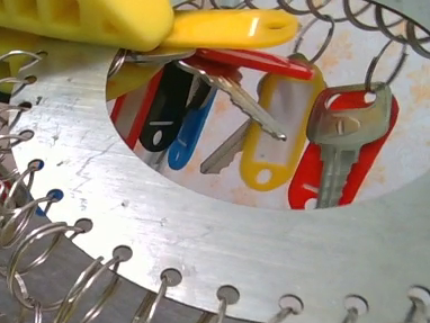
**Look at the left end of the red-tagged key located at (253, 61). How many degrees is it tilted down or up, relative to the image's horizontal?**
10 deg up

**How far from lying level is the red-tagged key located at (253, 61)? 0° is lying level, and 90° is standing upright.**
10 deg

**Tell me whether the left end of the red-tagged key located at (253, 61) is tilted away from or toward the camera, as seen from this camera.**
Toward

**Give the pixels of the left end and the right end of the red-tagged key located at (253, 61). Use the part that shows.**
(195, 50) and (314, 71)

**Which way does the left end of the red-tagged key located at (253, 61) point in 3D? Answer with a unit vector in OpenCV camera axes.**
x=-0.84, y=-0.11, z=-0.54

